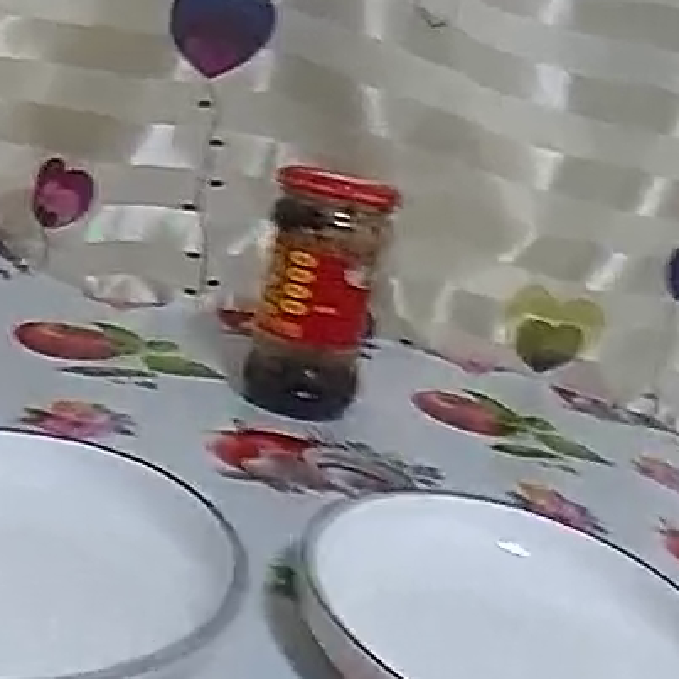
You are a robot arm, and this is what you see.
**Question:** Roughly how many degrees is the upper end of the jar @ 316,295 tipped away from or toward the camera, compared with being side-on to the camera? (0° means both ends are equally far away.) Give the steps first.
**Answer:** Ends: upper 336,172; lower 294,418
Axis, lower to upper (right, down, forward): [0.18, -0.95, -0.25]
Result: Toward by 13°

